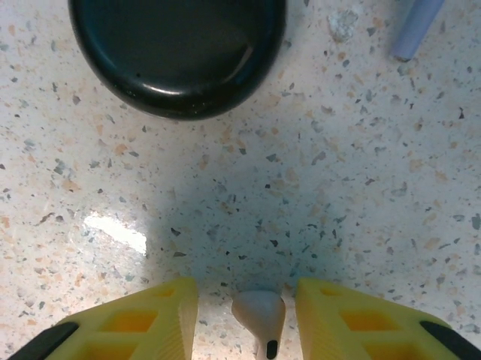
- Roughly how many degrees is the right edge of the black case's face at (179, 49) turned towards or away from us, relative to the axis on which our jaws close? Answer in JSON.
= {"direction": "away", "degrees": 2}
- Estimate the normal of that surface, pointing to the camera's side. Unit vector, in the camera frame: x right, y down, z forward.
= (0.03, 0.25, -0.97)
